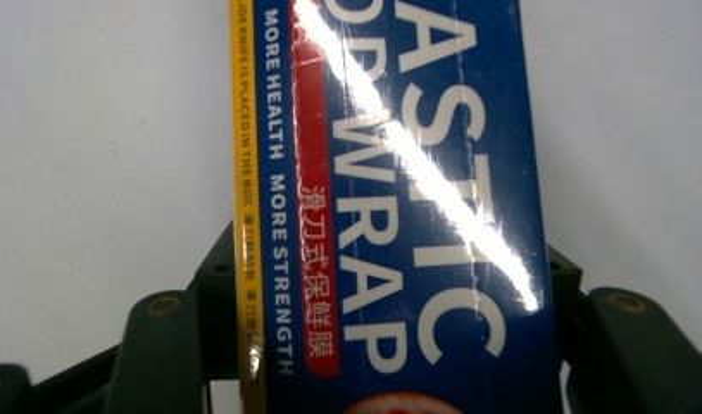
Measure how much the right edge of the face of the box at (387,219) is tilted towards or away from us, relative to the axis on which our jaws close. 3 degrees towards us
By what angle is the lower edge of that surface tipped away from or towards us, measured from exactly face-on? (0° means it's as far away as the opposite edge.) 3 degrees towards us
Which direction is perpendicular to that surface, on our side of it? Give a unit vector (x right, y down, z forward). x=0.00, y=-0.09, z=-1.00
